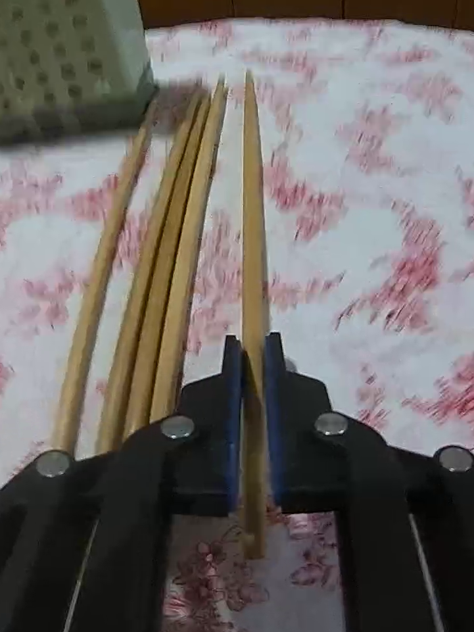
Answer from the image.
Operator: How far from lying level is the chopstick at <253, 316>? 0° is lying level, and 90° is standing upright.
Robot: 3 degrees
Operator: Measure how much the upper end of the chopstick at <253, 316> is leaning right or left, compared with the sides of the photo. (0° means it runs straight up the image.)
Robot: 0 degrees
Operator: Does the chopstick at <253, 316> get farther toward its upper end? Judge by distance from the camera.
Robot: Yes
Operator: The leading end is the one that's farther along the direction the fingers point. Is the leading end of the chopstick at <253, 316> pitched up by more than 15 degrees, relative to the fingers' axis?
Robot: Yes
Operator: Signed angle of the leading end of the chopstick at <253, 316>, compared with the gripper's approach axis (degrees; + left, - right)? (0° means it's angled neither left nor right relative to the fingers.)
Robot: 0
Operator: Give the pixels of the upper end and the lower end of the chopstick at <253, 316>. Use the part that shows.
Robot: <251, 71> and <255, 558>
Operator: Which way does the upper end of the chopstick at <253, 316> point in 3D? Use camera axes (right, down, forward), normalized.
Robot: x=0.02, y=-0.85, z=0.52
